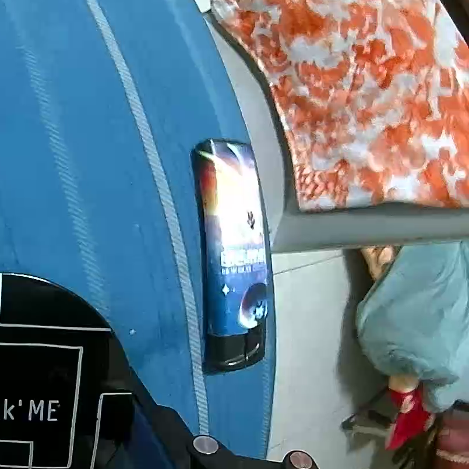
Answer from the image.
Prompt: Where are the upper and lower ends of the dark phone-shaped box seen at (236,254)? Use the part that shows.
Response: (221,138) and (234,372)

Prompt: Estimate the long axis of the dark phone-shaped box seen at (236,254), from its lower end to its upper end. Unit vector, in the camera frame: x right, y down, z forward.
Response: [-0.07, -1.00, 0.01]

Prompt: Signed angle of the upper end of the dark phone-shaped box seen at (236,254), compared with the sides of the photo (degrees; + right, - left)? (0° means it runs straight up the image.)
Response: -3

